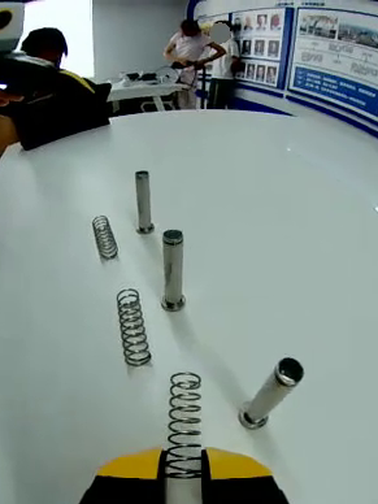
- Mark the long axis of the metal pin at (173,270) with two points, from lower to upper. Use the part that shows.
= (174,311) and (173,230)
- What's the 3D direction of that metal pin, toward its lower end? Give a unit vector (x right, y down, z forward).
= (-0.03, 0.77, 0.64)
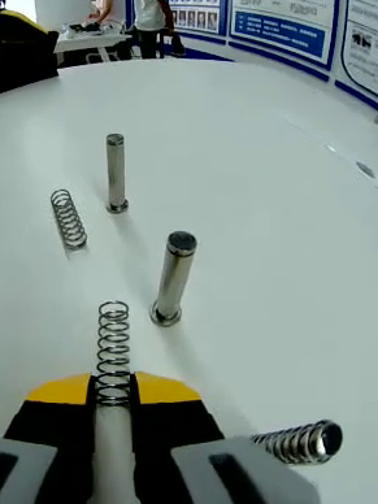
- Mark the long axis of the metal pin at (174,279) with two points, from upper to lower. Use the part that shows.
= (184,231) and (162,325)
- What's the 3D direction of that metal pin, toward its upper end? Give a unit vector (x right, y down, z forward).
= (0.16, -0.65, -0.74)
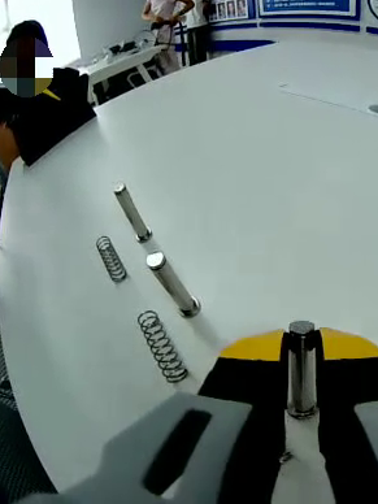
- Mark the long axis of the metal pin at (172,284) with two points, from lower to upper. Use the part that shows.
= (195,314) and (151,253)
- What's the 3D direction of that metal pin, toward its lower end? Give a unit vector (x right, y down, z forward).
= (0.32, 0.61, 0.72)
